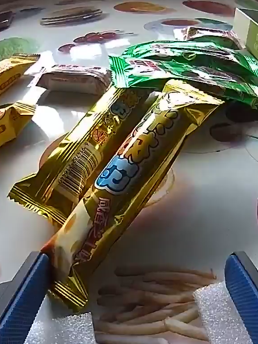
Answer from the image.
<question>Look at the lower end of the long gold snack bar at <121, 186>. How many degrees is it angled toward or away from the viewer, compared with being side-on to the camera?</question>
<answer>Toward by 6°</answer>
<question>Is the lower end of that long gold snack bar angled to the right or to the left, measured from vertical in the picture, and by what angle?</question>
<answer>Left by 36°</answer>
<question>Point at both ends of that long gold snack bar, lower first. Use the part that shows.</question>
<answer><46, 291> and <196, 83></answer>
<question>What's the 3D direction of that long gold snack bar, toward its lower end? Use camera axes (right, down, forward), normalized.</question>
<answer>x=-0.58, y=0.80, z=-0.15</answer>
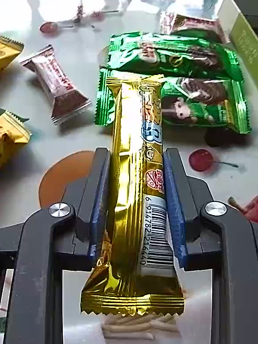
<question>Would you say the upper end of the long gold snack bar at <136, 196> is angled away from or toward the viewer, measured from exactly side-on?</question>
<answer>Away</answer>
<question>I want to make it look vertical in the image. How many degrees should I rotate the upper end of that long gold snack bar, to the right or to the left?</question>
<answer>Turn it left by 2°</answer>
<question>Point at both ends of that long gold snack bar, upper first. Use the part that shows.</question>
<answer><140, 75> and <130, 315></answer>
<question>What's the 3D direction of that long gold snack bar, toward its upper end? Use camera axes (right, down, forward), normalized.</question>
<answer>x=0.05, y=-0.86, z=0.51</answer>
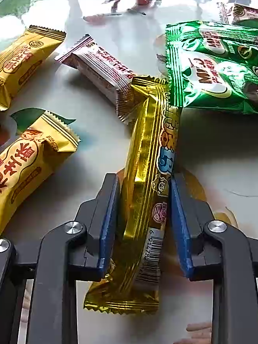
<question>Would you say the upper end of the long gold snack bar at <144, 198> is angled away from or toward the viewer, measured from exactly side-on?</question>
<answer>Away</answer>
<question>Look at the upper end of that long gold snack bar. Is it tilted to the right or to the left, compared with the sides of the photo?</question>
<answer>Right</answer>
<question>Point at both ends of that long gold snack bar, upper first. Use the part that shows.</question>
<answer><160, 77> and <125, 317></answer>
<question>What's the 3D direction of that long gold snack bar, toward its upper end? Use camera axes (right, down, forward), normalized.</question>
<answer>x=0.16, y=-0.95, z=0.26</answer>
